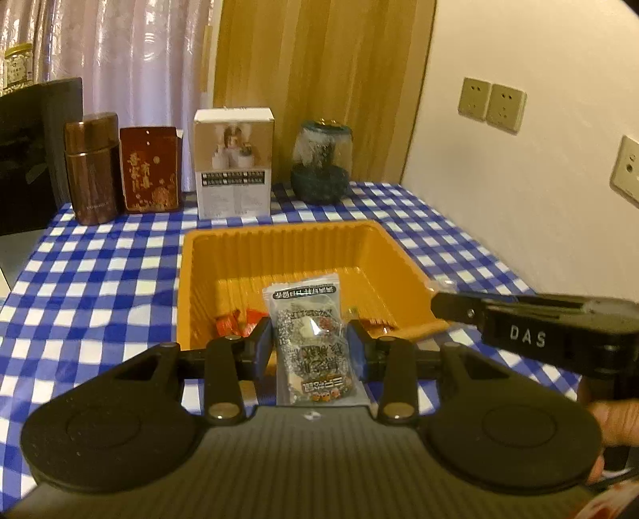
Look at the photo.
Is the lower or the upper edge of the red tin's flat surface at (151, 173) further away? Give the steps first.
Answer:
Normal (right, down, forward): [0.33, 0.58, -0.75]
Result: lower
